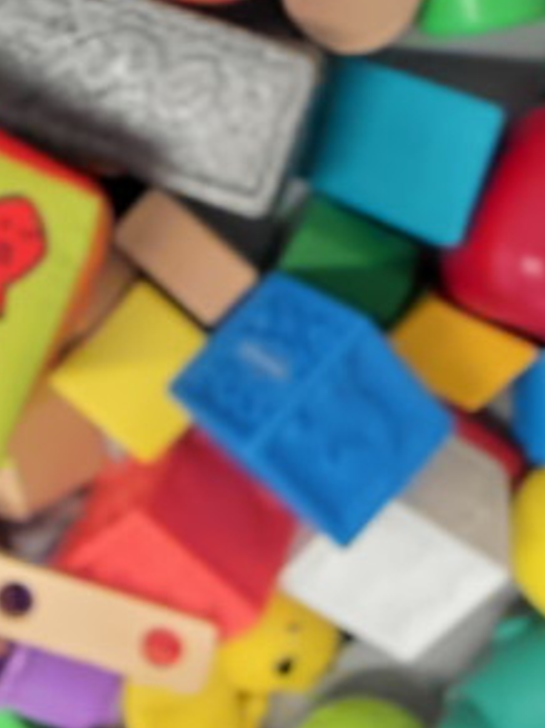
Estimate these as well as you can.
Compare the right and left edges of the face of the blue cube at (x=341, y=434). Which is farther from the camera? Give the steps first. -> Normal (right, down, forward): (0.44, 0.32, -0.84)
Result: Right.
